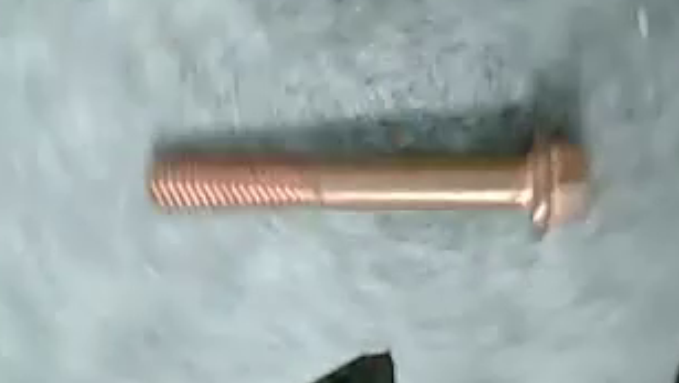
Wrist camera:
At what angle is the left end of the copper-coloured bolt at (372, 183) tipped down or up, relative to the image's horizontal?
0°.
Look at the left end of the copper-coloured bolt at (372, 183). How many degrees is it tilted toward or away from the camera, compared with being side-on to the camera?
Away from the camera by 4°.
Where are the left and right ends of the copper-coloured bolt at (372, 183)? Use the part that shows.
(149, 183) and (587, 182)
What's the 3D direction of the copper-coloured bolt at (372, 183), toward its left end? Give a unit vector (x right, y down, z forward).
[-0.99, 0.00, 0.10]
